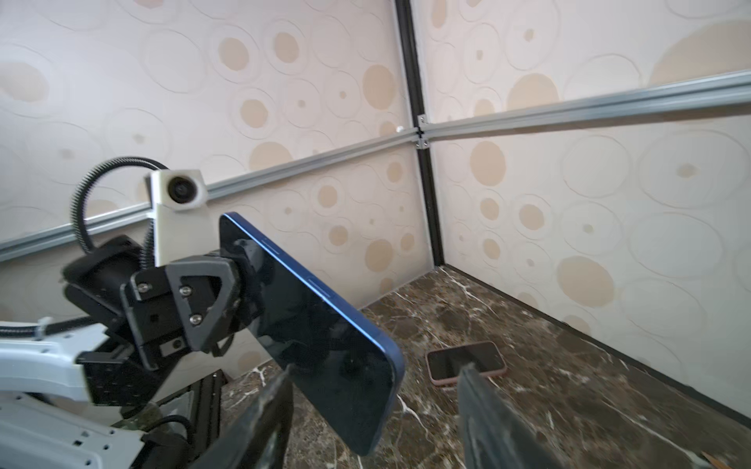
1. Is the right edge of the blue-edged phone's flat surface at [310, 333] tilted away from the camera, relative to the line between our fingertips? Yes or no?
No
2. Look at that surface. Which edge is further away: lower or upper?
The lower edge
